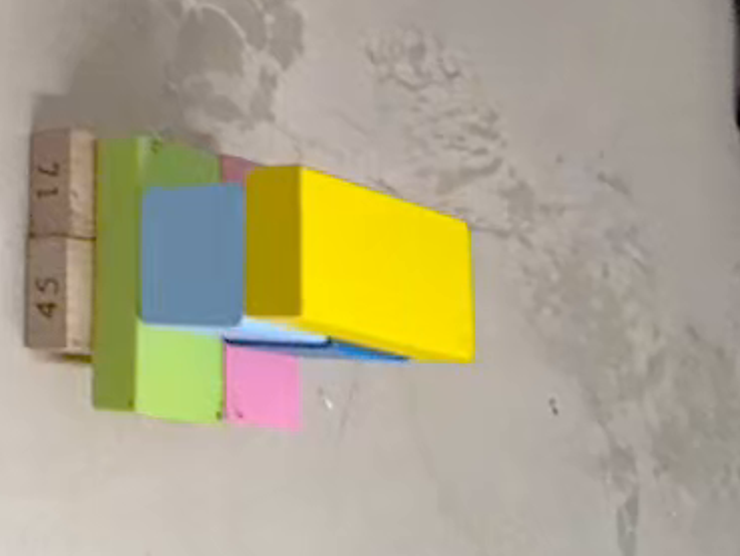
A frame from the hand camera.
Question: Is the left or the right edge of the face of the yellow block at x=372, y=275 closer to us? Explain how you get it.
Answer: Normal (right, down, forward): x=0.82, y=-0.06, z=-0.56
Result: left

